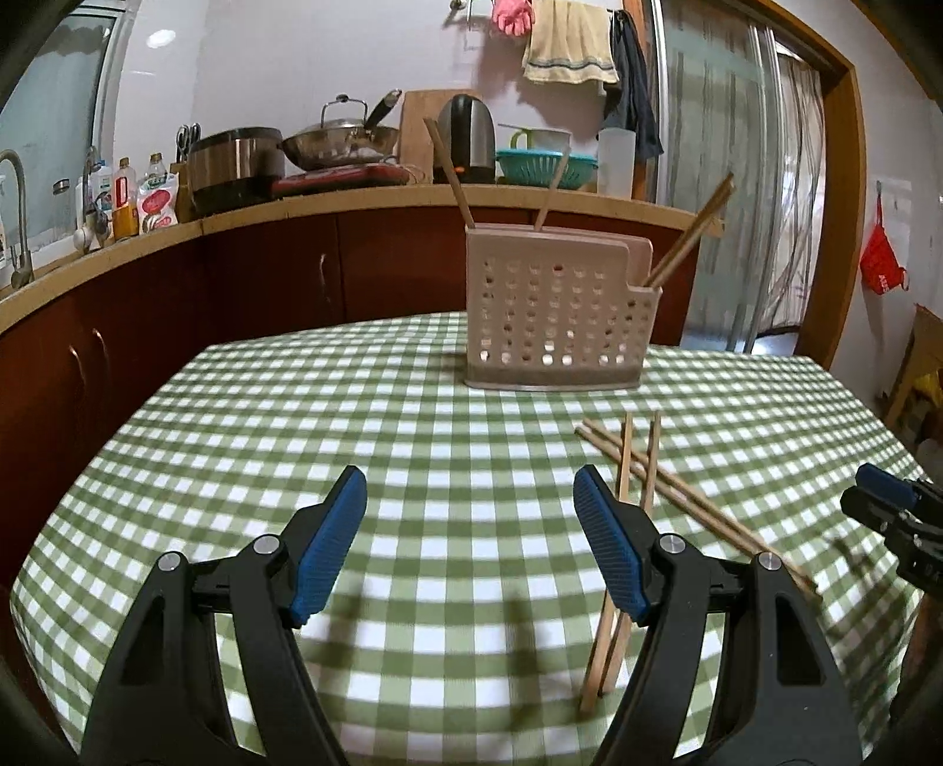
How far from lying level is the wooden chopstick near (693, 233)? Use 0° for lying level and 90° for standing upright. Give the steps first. Ends: upper (734, 175); lower (648, 290)
Axis, lower to upper (right, down, forward): [0.47, -0.67, -0.58]
Up: [0.02, -0.86, -0.51]
Result: 61 degrees
